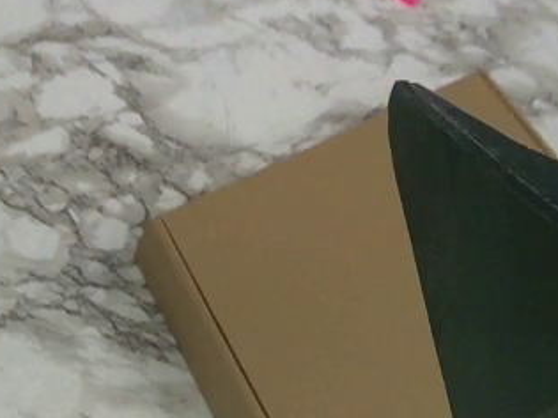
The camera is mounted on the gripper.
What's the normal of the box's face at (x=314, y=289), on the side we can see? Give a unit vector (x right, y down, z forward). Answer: [0.29, -0.40, -0.87]
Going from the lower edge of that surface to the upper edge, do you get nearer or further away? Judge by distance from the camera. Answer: further away
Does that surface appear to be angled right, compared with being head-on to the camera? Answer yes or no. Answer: yes
